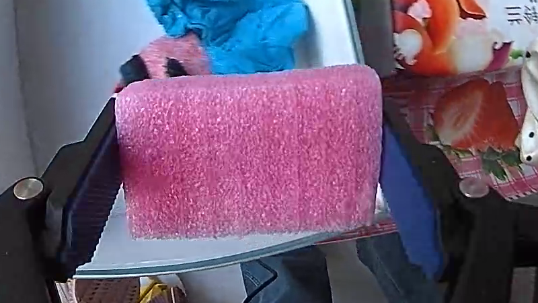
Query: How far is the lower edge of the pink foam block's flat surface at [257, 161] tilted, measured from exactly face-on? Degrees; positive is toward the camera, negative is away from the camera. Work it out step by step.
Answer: Normal (right, down, forward): x=0.07, y=0.25, z=-0.97
Result: -16
